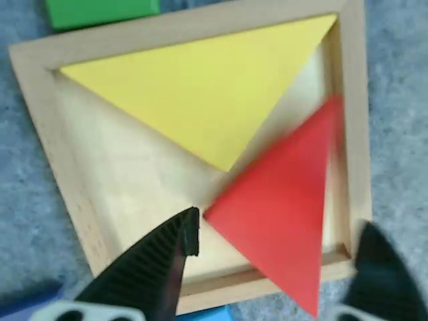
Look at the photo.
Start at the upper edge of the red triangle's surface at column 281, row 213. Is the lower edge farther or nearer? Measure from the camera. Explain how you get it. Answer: Normal (right, down, forward): (0.05, 0.28, -0.96)
Result: Farther.
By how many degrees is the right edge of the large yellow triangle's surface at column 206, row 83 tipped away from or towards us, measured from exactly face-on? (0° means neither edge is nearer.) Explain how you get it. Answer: Normal (right, down, forward): (0.08, 0.28, -0.96)
Result: 3 degrees away.
